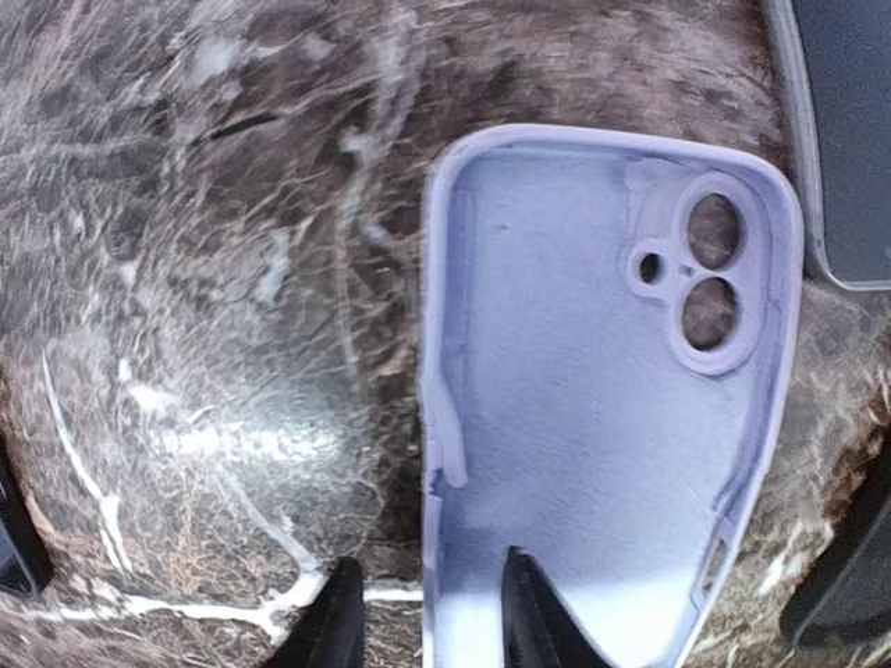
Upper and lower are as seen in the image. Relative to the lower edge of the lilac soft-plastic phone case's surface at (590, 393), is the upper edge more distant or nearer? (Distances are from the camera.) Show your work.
Normal (right, down, forward): x=0.00, y=0.22, z=-0.98
Result: Nearer.
